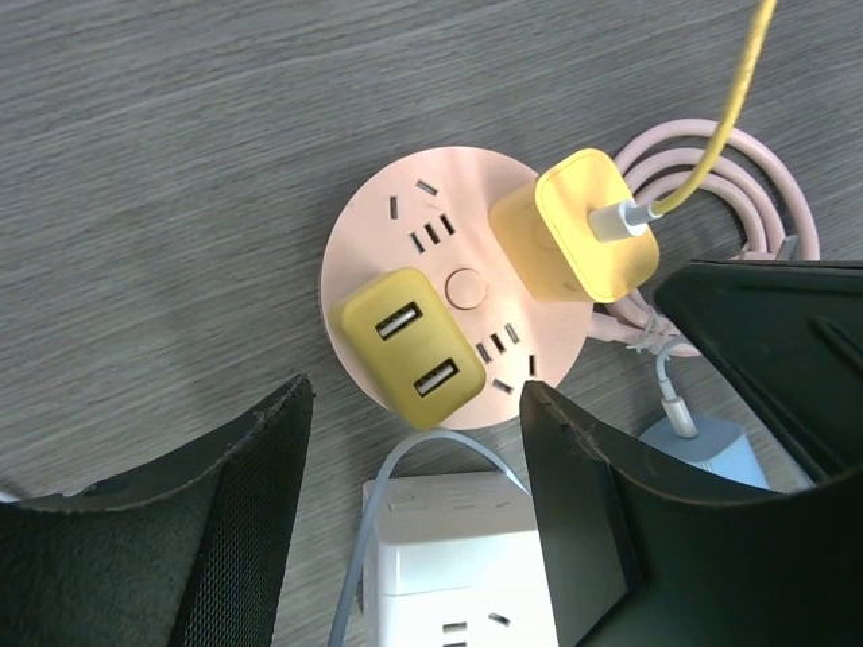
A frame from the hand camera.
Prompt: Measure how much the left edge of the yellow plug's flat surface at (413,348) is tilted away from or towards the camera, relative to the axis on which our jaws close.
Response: Towards by 9 degrees

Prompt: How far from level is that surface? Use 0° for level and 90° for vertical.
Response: 3 degrees

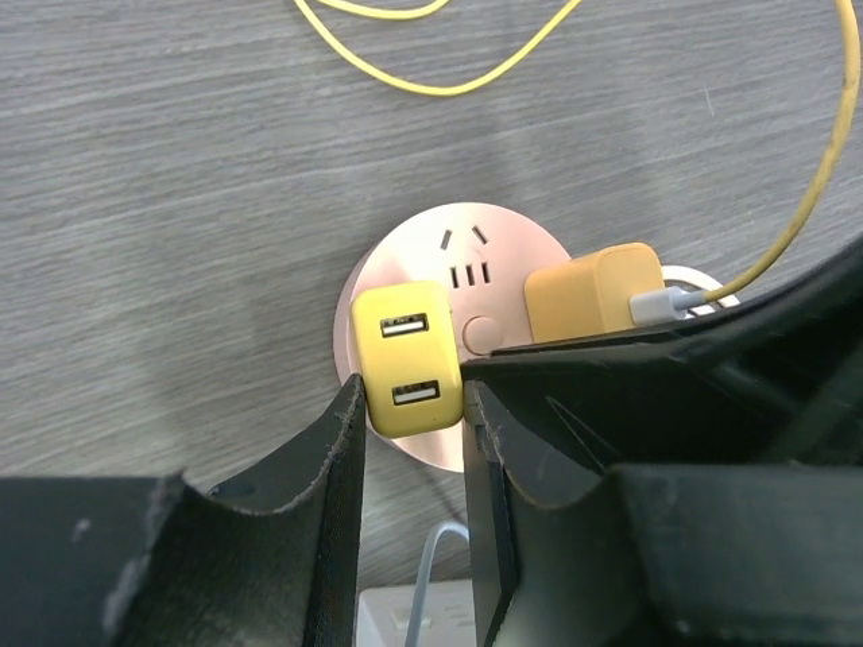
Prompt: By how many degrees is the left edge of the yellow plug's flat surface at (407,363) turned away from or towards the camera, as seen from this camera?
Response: Towards by 7 degrees

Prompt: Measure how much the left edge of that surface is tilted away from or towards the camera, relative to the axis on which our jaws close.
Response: Towards by 9 degrees

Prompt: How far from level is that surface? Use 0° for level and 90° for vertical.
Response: 9 degrees

